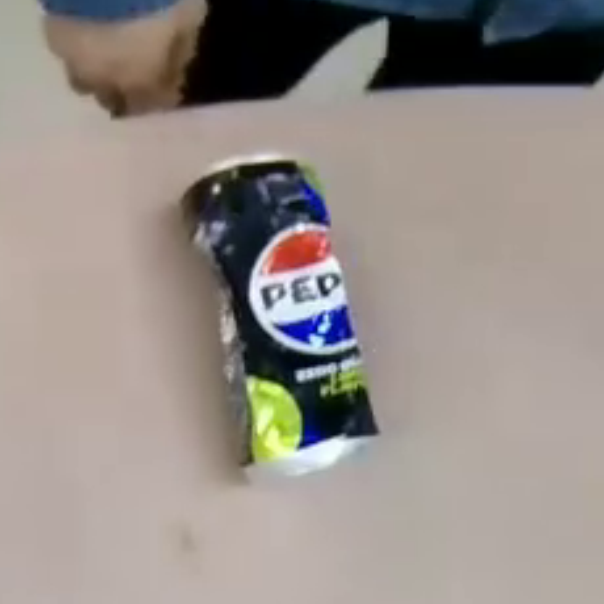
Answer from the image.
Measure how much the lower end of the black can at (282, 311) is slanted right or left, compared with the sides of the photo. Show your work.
Ends: lower (317, 467); upper (248, 155)
Result: 12 degrees right
